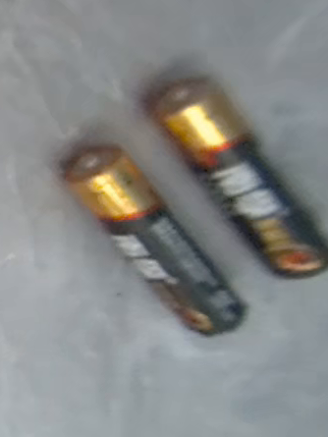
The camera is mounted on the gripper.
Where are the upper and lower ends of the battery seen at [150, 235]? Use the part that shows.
[83, 148] and [225, 332]
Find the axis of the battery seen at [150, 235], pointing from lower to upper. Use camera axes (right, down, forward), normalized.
(-0.42, -0.74, -0.52)
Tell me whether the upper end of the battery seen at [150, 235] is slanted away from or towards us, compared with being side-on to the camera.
towards us
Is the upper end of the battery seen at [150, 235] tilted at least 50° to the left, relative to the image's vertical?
nope
